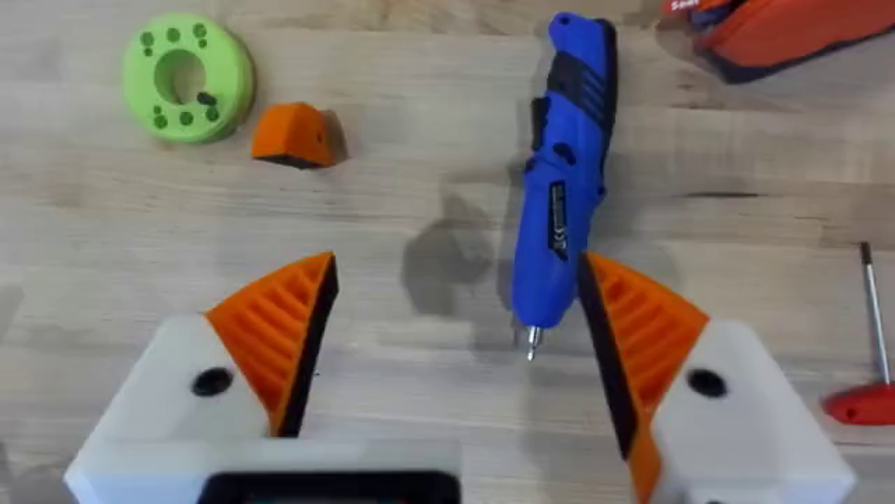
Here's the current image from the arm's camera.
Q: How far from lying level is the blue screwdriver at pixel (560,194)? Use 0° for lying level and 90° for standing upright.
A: 3°
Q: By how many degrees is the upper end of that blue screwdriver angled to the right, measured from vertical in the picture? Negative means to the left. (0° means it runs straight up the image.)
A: 11
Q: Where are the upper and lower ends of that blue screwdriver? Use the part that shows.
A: (594,15) and (529,359)
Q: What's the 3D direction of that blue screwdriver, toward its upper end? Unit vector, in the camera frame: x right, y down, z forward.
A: x=0.18, y=-0.98, z=-0.06
